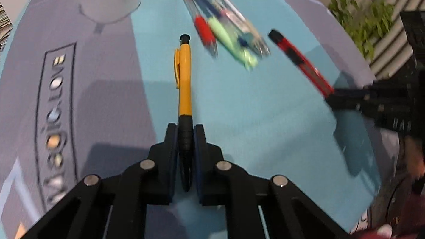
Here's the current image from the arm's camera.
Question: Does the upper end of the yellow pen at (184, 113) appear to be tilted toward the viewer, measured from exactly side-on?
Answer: No

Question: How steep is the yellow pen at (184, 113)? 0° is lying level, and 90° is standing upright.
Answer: 4 degrees

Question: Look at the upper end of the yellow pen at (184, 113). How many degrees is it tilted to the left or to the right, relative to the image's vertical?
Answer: 2 degrees to the left

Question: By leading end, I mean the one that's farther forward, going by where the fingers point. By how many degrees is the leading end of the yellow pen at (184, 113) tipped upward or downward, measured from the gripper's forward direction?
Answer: 40 degrees upward

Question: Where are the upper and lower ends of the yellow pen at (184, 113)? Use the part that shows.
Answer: (182, 34) and (187, 191)

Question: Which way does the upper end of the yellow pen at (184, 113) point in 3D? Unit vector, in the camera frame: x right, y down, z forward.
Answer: (-0.10, -0.91, 0.39)

